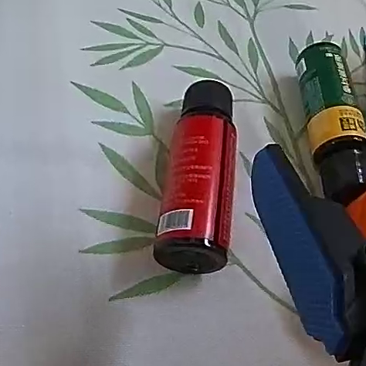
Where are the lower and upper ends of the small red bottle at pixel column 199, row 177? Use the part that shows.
column 187, row 273 and column 209, row 80
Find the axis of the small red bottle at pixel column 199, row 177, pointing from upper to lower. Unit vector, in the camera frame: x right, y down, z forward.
[-0.11, 0.83, -0.54]
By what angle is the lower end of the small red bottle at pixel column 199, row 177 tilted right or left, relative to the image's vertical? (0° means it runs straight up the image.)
7° left
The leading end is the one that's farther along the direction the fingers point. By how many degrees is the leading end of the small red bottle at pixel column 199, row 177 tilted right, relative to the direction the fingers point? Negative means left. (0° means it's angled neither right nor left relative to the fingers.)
13
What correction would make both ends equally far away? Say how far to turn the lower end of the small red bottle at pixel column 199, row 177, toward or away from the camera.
Turn it 35° away from the camera
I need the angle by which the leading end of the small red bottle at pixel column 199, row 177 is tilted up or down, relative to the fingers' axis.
25° up
